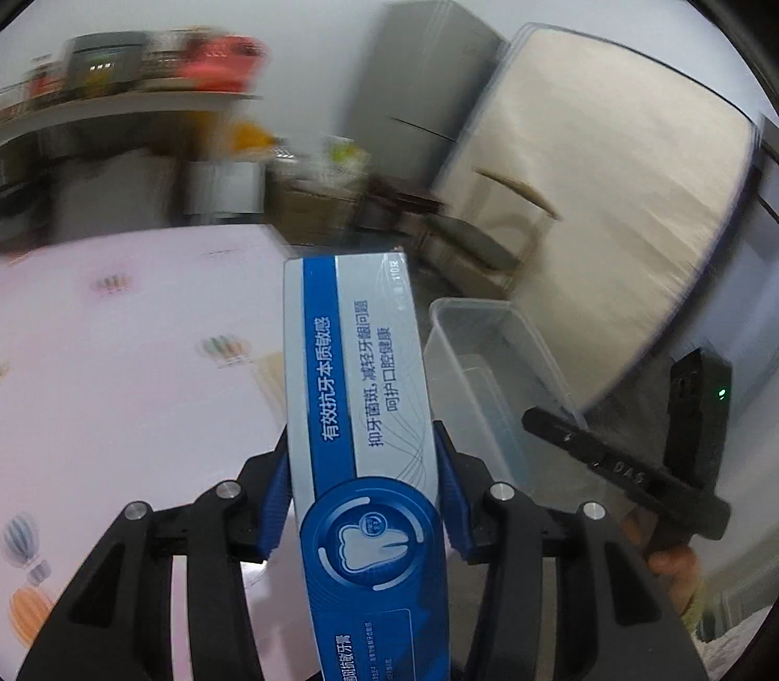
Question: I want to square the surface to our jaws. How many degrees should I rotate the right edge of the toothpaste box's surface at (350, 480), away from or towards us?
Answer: 0°.

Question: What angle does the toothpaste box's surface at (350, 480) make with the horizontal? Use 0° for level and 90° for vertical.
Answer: 31°.

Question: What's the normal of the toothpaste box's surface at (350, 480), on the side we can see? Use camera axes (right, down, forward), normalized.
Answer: x=0.10, y=-0.40, z=-0.91

